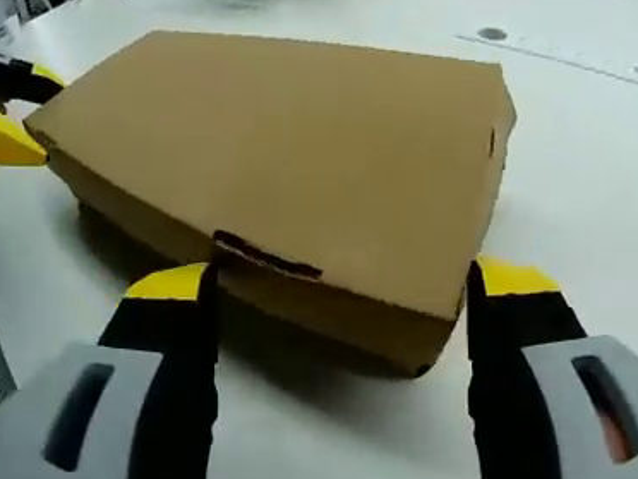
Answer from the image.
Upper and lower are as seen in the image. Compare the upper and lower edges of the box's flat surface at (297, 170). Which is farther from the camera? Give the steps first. Normal (right, down, forward): [-0.15, -0.56, -0.81]
Result: The upper edge.
